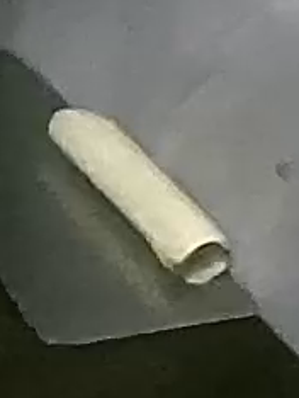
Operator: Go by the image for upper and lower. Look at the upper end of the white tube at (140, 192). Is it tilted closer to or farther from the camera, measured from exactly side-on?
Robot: Farther.
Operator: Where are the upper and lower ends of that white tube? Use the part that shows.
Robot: (60, 109) and (221, 275)
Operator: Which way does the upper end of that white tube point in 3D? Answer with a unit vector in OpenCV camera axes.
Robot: (-0.57, -0.59, 0.57)
